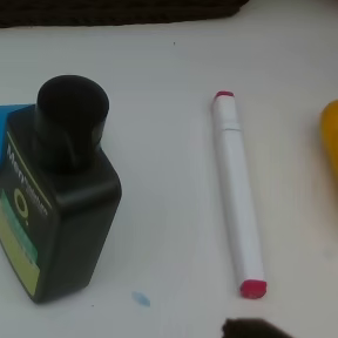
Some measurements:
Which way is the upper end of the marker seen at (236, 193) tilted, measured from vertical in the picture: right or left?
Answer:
left
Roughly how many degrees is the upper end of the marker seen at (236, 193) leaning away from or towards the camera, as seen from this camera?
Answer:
away by 36 deg
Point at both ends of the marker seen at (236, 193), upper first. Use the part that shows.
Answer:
(220, 91) and (253, 298)
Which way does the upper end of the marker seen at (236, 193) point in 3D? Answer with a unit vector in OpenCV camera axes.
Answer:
(-0.07, -0.79, 0.61)
